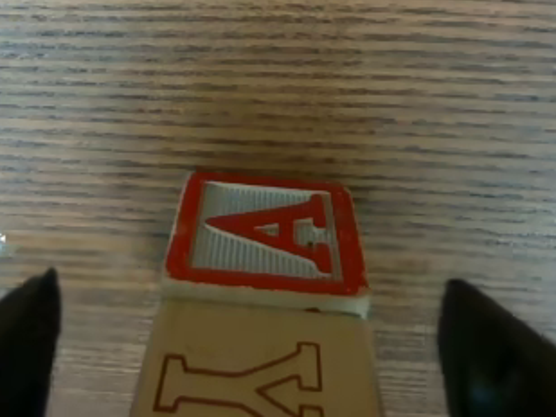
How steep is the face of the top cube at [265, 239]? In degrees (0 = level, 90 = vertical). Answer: 89 degrees
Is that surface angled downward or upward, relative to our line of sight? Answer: up
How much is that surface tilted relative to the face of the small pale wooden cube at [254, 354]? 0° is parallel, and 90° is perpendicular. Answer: 1 degree
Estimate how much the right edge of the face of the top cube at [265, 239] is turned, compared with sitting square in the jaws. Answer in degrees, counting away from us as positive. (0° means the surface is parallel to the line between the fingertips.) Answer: 3
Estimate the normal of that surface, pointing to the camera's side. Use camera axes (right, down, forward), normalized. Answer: x=0.09, y=-0.80, z=-0.59
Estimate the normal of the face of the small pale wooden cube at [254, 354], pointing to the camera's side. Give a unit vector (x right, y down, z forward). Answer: x=0.09, y=-0.79, z=-0.60
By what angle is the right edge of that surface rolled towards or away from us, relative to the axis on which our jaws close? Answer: away by 3 degrees
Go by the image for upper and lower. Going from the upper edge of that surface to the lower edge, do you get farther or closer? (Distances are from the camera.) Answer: closer
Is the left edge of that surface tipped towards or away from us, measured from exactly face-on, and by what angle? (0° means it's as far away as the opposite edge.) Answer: towards by 5 degrees
